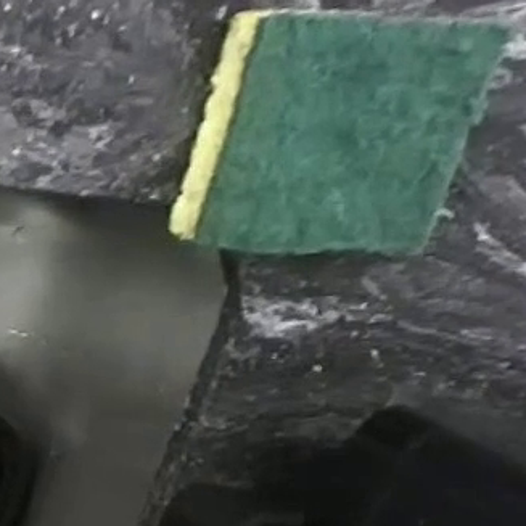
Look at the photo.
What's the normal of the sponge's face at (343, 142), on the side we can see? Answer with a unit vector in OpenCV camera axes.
[0.53, 0.31, -0.79]
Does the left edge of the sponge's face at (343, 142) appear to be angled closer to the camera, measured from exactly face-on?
yes
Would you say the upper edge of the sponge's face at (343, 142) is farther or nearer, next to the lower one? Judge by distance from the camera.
nearer
